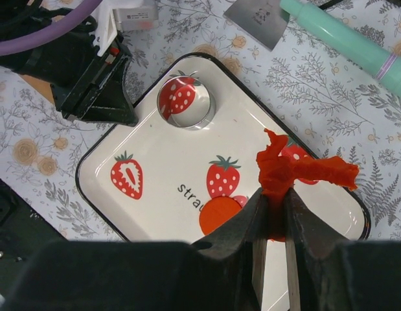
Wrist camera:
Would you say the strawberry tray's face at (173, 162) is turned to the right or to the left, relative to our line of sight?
left
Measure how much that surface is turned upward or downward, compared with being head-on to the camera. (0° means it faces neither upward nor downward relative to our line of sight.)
up by 2 deg
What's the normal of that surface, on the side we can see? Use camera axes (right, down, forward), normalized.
x=-0.31, y=-0.05, z=-0.95
